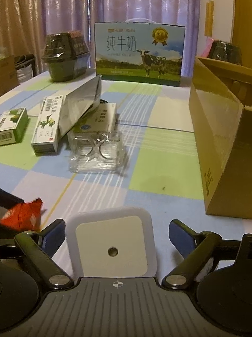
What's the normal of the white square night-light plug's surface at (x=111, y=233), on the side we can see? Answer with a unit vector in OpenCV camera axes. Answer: x=0.09, y=-0.38, z=-0.92
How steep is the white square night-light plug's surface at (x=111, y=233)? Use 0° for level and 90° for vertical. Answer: 28 degrees
